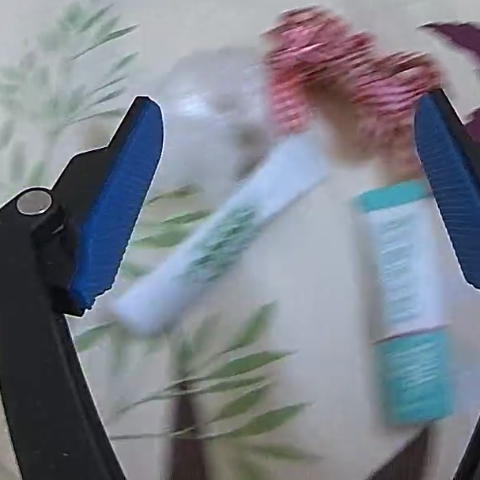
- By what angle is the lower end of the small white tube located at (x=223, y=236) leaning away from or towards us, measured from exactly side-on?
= Towards by 7 degrees.
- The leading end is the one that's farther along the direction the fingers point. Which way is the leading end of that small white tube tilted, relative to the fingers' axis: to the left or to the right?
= Right.
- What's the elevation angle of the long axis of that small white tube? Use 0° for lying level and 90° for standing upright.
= 3 degrees.
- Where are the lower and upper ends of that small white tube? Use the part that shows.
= (x=126, y=328) and (x=316, y=137)
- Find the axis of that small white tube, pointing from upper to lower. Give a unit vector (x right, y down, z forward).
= x=-0.67, y=0.73, z=-0.14
